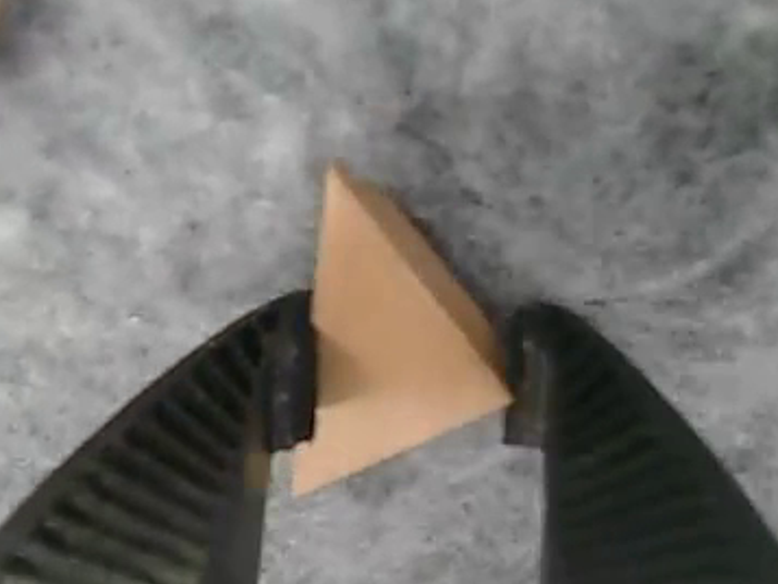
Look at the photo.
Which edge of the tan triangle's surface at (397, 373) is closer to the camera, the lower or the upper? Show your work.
Normal (right, down, forward): (-0.17, 0.56, -0.81)
Result: upper

